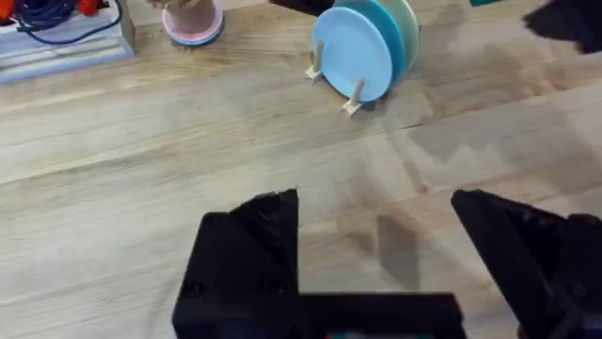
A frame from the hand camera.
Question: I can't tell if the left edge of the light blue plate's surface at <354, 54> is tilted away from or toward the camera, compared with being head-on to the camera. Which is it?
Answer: away from the camera

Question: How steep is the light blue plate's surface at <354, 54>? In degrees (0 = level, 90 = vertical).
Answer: 80°

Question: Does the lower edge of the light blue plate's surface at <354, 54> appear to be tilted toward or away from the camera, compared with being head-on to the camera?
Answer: away from the camera

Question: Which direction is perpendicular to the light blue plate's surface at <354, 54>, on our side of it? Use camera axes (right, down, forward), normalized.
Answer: x=-0.66, y=0.64, z=-0.39

